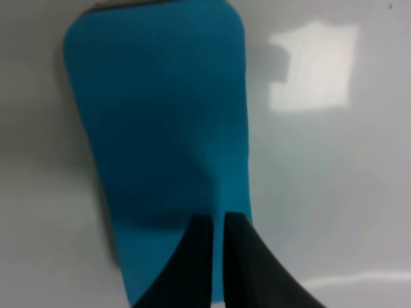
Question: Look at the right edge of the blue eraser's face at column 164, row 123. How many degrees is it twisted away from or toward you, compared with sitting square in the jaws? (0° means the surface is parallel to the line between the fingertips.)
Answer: 5° away

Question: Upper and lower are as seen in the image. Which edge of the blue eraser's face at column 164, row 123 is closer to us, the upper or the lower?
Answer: Upper

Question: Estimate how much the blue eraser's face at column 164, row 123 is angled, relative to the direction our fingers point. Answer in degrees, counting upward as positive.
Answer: -3

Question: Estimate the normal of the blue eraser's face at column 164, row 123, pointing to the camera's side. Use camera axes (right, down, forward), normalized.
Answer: x=0.09, y=0.43, z=-0.90

